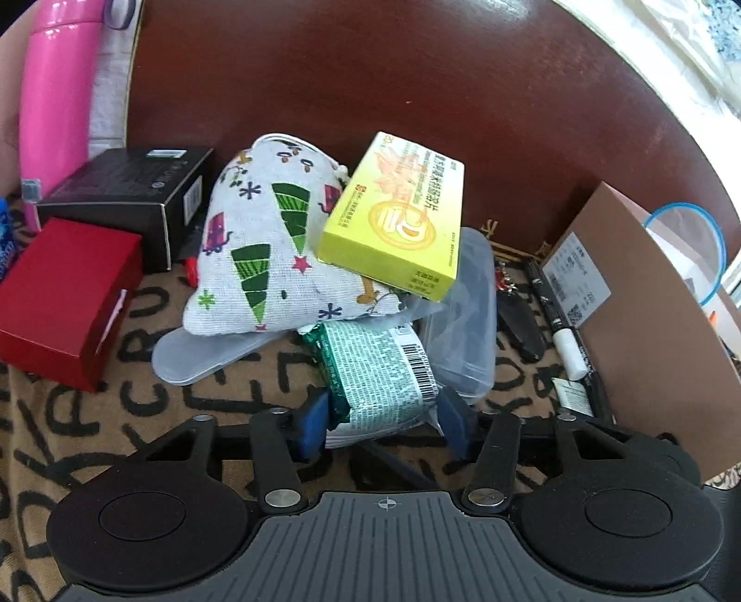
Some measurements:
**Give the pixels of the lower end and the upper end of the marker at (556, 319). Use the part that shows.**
(581, 378) and (527, 262)

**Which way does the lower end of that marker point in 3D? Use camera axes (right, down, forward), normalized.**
[0.04, 0.71, -0.70]

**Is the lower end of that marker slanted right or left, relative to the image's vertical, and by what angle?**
25 degrees right

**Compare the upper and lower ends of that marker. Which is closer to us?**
the lower end

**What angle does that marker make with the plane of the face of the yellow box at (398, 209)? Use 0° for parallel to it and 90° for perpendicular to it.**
10 degrees

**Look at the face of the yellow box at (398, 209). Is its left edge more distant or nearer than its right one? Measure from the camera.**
nearer

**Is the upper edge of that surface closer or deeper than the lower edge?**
deeper

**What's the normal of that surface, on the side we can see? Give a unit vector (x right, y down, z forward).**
[0.27, -0.54, -0.80]

